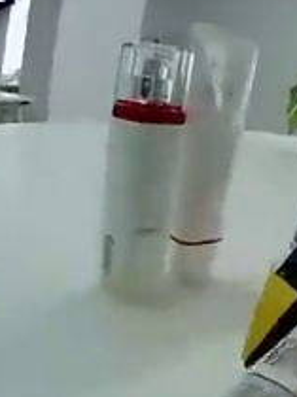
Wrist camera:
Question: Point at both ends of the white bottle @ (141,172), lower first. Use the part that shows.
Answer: (128,302) and (158,44)

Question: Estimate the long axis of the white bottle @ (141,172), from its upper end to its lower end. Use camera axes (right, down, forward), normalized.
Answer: [-0.11, 0.97, 0.20]

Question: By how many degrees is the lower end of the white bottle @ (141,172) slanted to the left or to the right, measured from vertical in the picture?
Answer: 7° left

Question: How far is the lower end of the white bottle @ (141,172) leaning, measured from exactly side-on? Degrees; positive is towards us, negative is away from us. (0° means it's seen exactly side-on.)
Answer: -9

